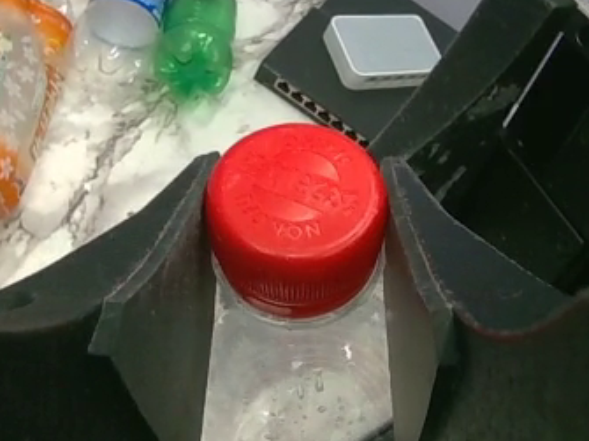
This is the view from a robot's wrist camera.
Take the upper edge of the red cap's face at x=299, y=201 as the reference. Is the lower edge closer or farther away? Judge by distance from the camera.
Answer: Closer.
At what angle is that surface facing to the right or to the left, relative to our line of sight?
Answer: Left by 2°.
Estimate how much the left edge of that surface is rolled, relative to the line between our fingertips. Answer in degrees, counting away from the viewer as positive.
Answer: -1
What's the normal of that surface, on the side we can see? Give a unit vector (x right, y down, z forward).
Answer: (-0.03, -0.54, -0.84)
